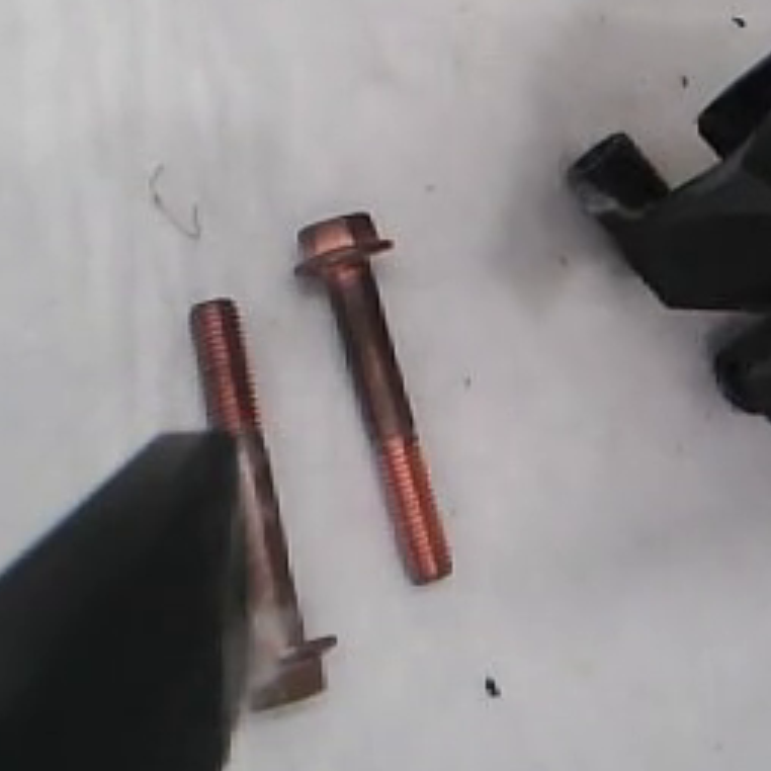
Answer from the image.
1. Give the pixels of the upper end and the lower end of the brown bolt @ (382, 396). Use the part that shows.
(331, 218) and (434, 581)
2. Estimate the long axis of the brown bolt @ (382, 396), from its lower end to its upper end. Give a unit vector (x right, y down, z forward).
x=-0.29, y=-0.96, z=0.01
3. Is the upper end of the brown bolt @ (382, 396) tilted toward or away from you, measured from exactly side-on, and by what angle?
0°.
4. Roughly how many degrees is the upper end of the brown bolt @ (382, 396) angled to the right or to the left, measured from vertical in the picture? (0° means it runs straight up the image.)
16° to the left.
